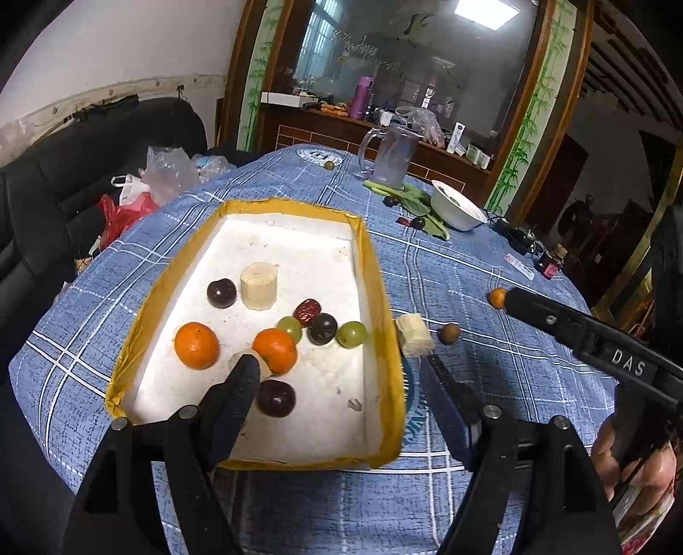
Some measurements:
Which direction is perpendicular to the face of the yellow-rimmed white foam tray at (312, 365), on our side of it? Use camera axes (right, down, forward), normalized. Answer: (0.26, -0.75, -0.61)
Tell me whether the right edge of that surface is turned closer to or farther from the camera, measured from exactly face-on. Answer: farther
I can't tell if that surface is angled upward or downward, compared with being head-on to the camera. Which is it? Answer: up
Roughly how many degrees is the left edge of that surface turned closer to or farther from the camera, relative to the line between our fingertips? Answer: closer by 14 degrees
